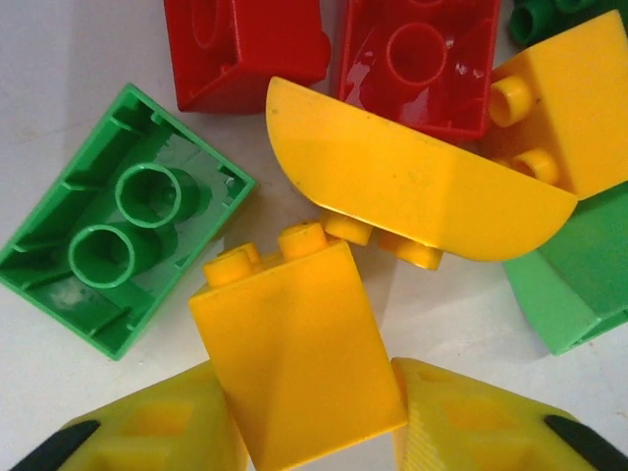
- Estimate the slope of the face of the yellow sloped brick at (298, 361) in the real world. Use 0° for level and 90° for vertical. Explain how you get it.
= Normal (right, down, forward): x=0.01, y=0.02, z=-1.00
Up: x=0.07, y=0.10, z=-0.99
Result: 6 degrees.
